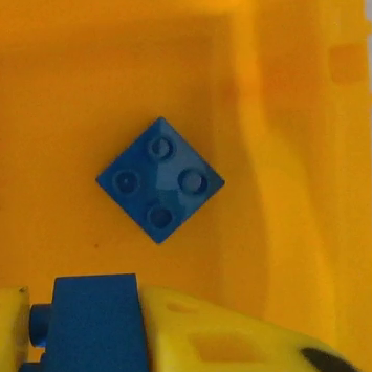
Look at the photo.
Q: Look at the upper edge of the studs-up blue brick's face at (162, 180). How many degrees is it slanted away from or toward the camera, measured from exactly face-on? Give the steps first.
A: Normal (right, down, forward): (0.16, 0.17, -0.97)
Result: 9 degrees toward the camera
